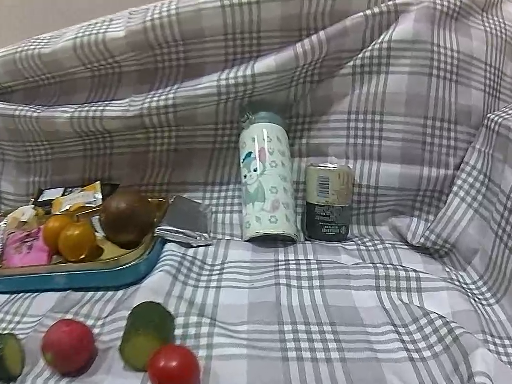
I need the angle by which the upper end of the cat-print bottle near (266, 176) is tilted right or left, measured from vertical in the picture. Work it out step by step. Ends: upper (263, 111); lower (268, 242)
Result: 3 degrees left
